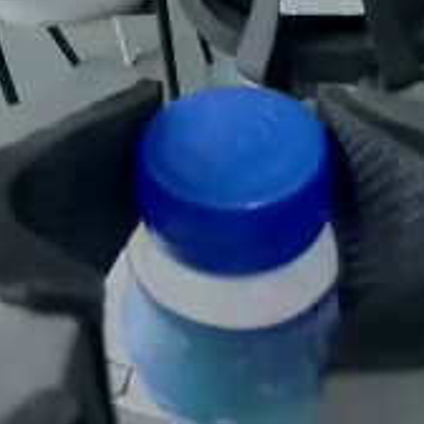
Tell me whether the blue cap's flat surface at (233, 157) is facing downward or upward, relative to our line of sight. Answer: Up.
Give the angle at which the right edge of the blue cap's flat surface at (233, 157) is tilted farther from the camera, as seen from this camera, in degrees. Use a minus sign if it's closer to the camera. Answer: -4
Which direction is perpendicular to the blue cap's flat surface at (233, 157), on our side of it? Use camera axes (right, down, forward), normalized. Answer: [-0.10, -0.30, -0.95]
